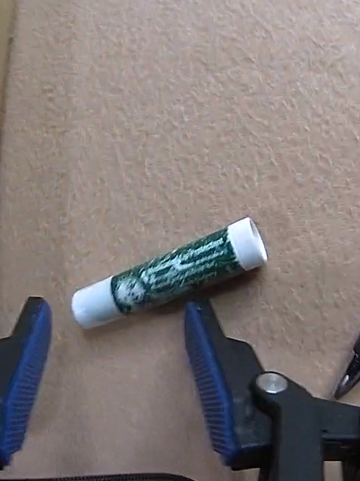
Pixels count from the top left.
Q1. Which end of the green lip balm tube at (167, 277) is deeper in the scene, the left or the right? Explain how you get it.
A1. Ends: left (72, 313); right (261, 237)
Axis, right to left (right, down, forward): [-0.87, 0.39, 0.30]
Result: The left end.

